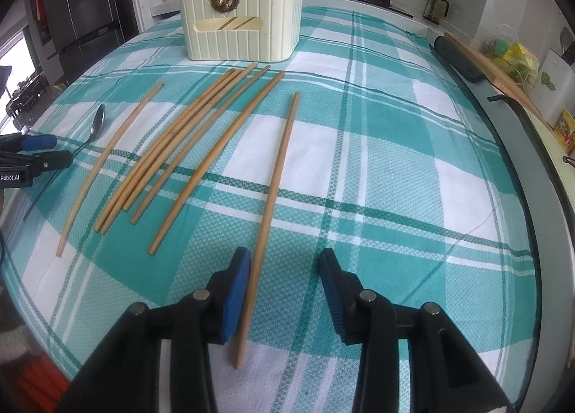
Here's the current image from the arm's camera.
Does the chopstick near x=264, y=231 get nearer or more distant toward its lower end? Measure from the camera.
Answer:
nearer
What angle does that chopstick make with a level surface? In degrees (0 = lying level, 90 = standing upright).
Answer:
1°
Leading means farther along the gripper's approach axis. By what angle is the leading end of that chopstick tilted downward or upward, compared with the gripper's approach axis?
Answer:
up by 42°
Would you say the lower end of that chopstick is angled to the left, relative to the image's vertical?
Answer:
yes
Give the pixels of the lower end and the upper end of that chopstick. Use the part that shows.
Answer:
x=236, y=368 and x=296, y=91
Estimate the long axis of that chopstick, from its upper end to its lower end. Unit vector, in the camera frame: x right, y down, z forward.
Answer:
[-0.15, 0.86, -0.49]
